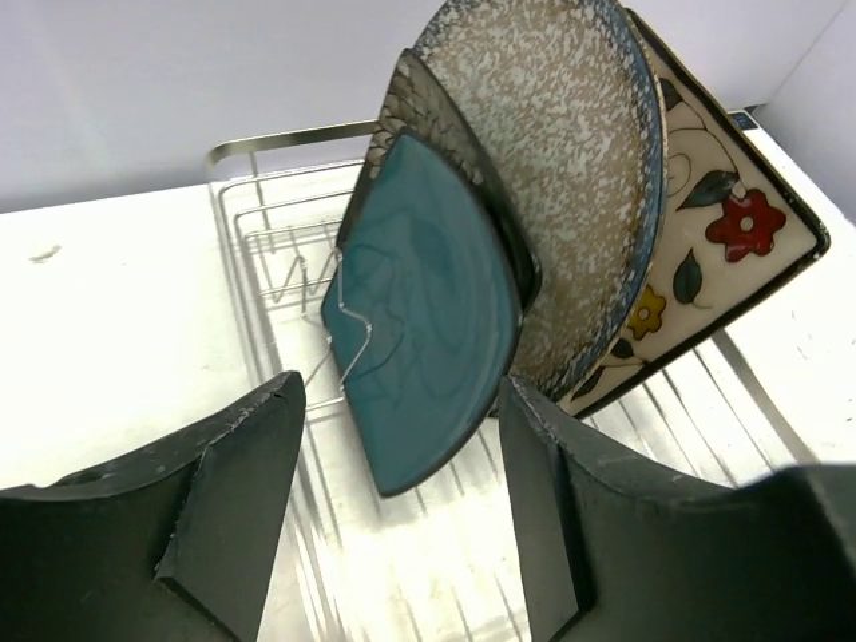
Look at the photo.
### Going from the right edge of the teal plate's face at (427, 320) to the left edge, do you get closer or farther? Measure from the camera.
Farther

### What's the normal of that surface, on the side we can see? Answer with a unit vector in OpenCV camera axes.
x=-0.84, y=-0.02, z=-0.54

